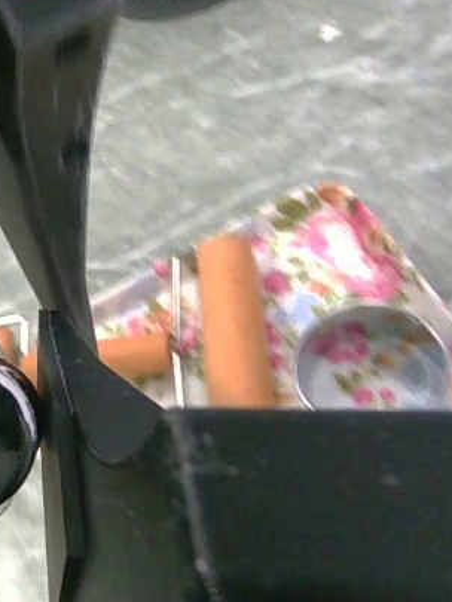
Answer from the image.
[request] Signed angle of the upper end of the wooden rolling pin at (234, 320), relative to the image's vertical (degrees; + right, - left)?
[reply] -4
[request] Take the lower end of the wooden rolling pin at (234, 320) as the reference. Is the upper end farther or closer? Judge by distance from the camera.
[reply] Farther
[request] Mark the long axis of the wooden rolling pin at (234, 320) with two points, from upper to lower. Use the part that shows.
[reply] (228, 235) and (239, 407)
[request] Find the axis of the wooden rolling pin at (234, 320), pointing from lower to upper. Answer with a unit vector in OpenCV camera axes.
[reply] [-0.04, -0.89, 0.45]
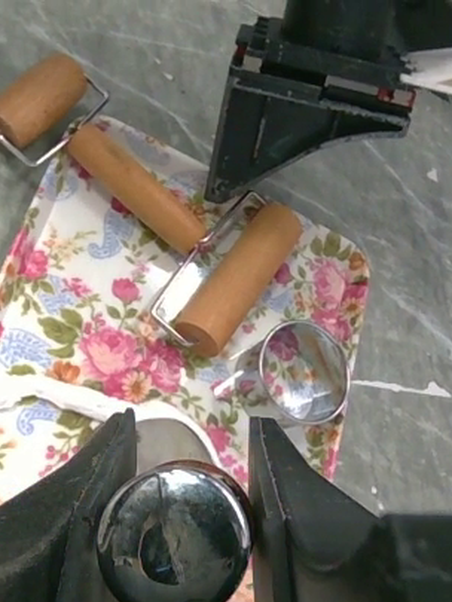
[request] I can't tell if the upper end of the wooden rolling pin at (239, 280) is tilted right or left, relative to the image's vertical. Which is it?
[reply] Right
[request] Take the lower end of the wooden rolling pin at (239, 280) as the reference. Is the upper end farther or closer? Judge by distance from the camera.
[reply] Farther
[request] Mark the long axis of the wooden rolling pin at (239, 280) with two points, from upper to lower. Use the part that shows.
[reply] (289, 208) and (191, 349)
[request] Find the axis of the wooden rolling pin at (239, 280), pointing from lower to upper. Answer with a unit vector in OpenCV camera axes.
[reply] [0.48, -0.70, 0.53]
